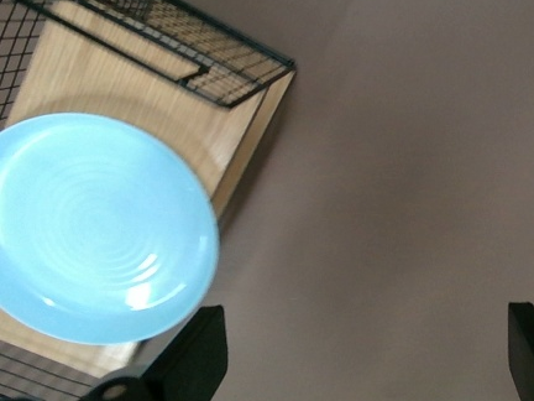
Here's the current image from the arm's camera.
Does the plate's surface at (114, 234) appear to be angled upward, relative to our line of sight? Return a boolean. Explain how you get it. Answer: Normal (right, down, forward): (-0.20, 0.39, -0.90)
Result: False
